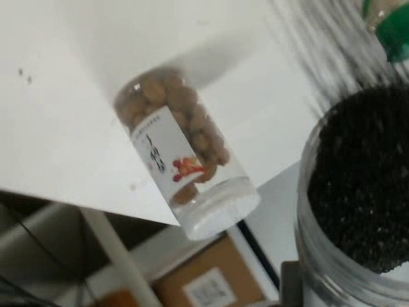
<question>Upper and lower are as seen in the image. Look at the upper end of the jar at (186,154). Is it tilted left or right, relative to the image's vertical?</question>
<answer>Left.</answer>
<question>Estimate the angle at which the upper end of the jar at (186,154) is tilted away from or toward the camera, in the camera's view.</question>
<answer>21° away.</answer>
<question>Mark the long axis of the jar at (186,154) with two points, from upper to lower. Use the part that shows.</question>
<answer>(143,73) and (226,229)</answer>
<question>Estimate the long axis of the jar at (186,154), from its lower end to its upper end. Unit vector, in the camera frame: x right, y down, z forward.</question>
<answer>(-0.43, -0.84, 0.34)</answer>
